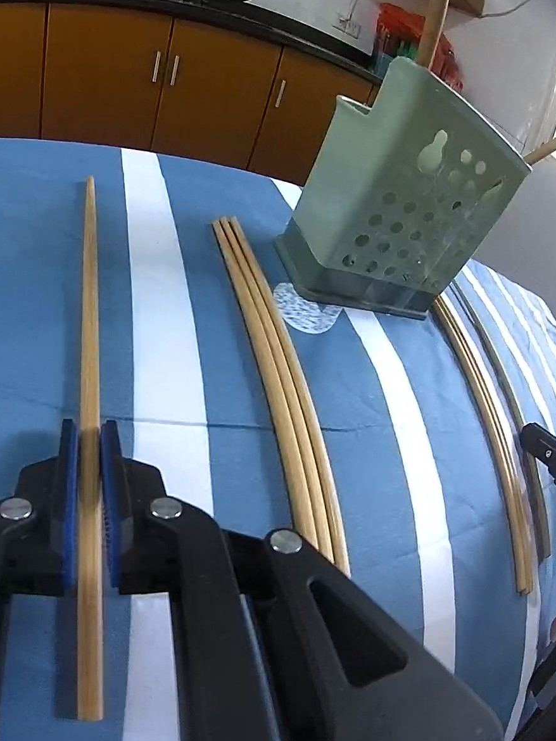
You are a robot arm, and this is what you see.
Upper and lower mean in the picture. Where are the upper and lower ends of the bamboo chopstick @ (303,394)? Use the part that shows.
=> (231,217) and (344,577)
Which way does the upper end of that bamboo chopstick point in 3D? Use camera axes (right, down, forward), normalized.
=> [-0.28, -0.83, 0.48]
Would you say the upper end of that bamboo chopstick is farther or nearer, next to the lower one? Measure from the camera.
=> Farther
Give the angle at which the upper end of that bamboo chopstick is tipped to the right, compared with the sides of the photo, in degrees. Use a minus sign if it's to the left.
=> -17
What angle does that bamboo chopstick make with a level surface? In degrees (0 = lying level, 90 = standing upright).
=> 0 deg
